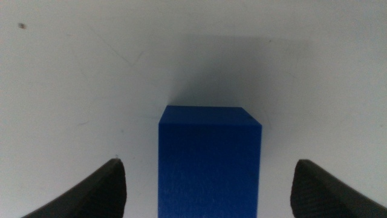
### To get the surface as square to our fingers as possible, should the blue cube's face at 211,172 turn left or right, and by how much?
turn it left by 3 degrees

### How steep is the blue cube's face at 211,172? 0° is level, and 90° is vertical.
3 degrees

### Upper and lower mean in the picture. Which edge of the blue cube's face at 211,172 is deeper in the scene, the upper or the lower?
lower

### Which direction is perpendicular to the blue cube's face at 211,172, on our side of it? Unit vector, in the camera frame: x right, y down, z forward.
(0.05, 0.13, -0.99)

